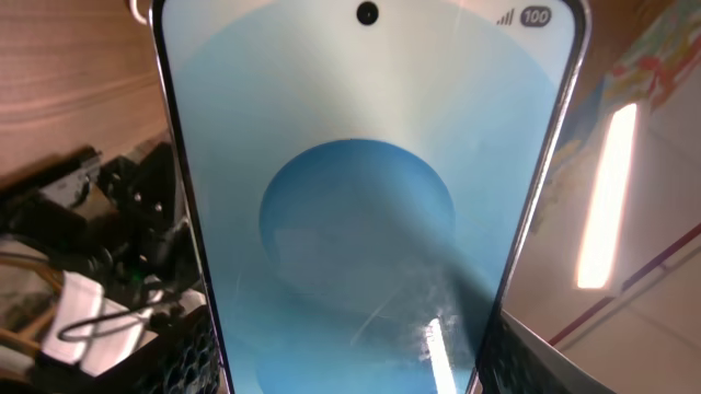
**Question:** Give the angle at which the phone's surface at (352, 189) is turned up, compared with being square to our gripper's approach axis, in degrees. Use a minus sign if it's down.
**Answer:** -1

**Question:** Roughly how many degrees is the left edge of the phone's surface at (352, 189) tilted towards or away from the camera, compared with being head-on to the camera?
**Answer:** Away from the camera by 2°.

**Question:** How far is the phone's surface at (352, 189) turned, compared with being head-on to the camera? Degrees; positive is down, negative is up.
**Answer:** 26

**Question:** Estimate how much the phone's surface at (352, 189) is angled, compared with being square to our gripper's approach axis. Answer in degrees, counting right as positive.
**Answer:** -2

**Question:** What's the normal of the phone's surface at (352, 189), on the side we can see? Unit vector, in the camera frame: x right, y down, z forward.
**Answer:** x=-0.04, y=0.45, z=-0.89

